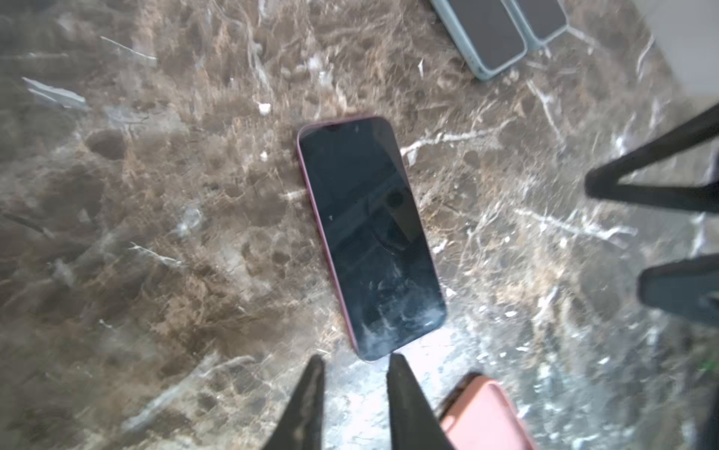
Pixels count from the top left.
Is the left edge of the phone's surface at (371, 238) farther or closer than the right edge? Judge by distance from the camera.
Closer.
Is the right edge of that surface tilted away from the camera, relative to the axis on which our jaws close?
Yes.
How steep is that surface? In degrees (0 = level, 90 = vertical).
1°.
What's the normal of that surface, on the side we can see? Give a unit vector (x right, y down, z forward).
x=0.32, y=-0.15, z=-0.94
